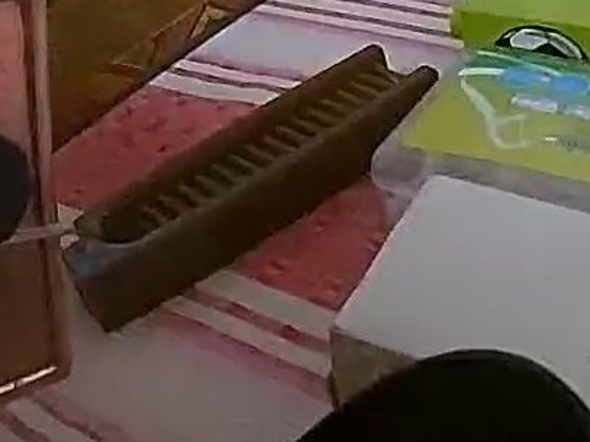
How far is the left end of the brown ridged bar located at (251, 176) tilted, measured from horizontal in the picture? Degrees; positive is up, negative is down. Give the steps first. Ends: left (78, 297); right (428, 60)
Result: -34
